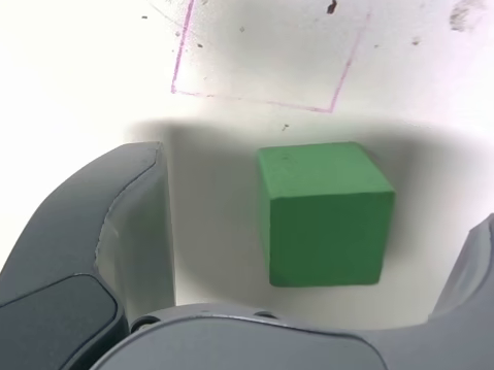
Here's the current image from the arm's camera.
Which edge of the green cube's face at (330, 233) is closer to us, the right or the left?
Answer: the left edge
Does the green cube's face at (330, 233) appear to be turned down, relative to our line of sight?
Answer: yep
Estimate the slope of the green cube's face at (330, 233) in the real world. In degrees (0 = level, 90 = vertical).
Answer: 3 degrees
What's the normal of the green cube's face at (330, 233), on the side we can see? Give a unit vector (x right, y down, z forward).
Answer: [0.11, 0.44, -0.89]
